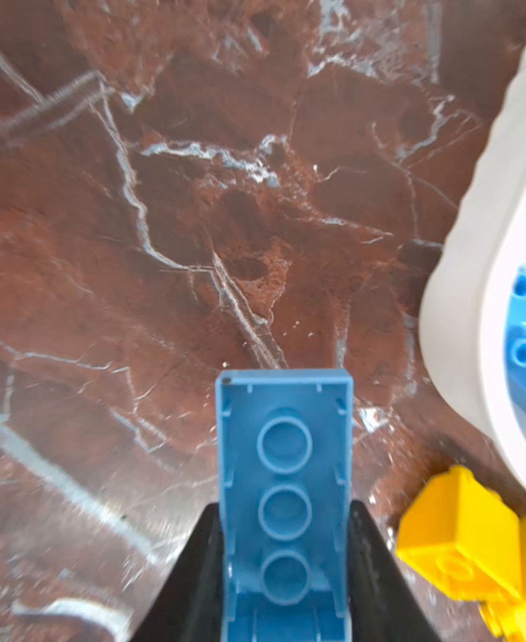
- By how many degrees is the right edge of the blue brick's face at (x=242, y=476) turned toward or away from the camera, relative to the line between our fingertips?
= toward by 2°
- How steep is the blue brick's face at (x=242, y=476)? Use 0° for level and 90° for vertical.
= 6°
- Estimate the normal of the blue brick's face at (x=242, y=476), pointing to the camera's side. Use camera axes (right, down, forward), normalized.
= (-0.10, 0.06, -0.99)
